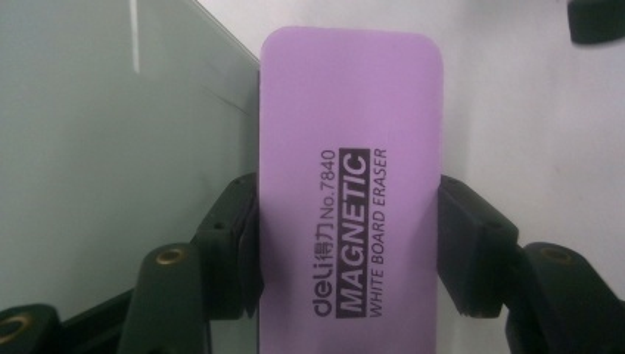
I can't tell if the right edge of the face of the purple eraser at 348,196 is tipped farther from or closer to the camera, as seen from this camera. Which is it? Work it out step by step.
Normal (right, down, forward): x=0.08, y=0.04, z=-1.00
Result: farther
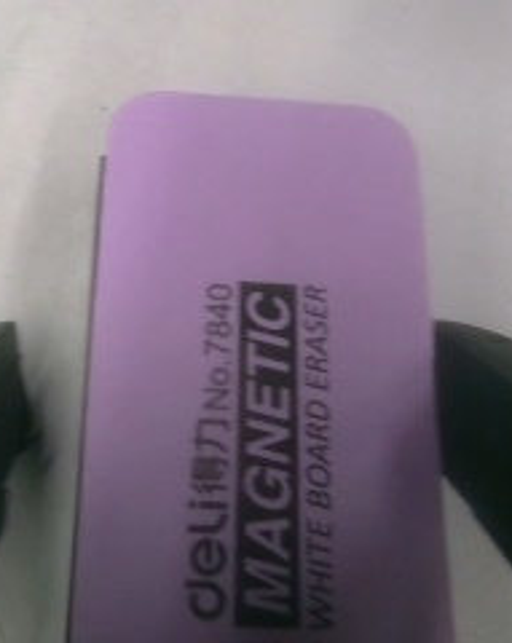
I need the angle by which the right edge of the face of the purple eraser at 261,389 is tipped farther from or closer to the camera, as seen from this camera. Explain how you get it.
Normal (right, down, forward): x=0.23, y=-0.26, z=-0.94
Result: farther by 14 degrees
